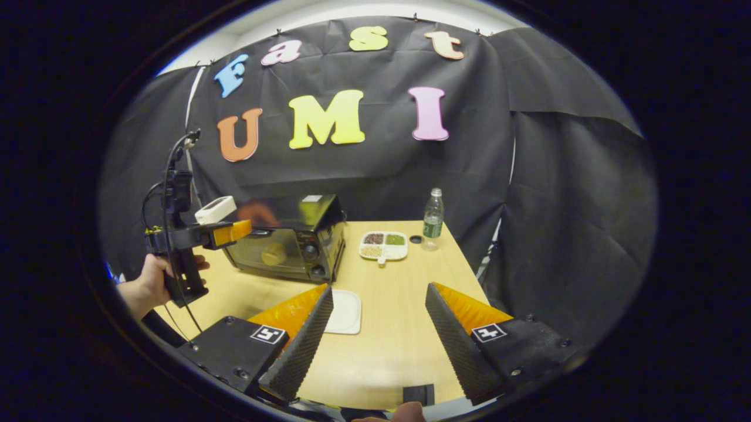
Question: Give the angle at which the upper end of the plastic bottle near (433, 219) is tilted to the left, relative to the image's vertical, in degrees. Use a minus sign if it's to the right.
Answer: -7

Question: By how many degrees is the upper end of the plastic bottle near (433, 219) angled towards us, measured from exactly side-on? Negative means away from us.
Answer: 21

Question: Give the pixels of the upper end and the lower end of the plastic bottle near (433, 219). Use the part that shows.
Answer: (436, 187) and (429, 250)

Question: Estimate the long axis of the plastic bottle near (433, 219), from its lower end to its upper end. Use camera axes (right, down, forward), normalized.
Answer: [-0.01, -0.95, -0.32]

